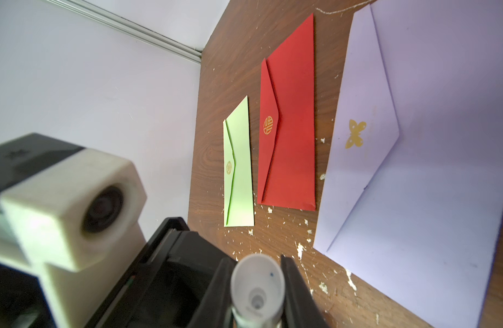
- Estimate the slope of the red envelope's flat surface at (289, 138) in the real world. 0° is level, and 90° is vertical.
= 1 degree
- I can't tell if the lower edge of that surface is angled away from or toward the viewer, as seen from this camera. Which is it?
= toward the viewer
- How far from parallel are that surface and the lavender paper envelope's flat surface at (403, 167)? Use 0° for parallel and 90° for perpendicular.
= 1 degree
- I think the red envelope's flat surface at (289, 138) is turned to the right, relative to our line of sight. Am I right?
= no
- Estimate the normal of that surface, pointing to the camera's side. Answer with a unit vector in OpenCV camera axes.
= (-0.83, -0.13, -0.54)
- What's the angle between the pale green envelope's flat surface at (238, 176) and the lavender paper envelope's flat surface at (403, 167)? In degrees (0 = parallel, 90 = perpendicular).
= 0 degrees
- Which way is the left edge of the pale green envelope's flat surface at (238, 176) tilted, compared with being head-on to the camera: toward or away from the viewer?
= away from the viewer
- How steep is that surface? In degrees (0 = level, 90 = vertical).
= 1 degree
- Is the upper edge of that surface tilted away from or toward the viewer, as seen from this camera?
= away from the viewer
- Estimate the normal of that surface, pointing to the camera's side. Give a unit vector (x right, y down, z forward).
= (-0.84, -0.13, -0.53)
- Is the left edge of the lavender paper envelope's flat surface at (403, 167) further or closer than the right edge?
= further
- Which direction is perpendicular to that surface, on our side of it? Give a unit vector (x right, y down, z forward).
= (-0.84, -0.14, -0.53)
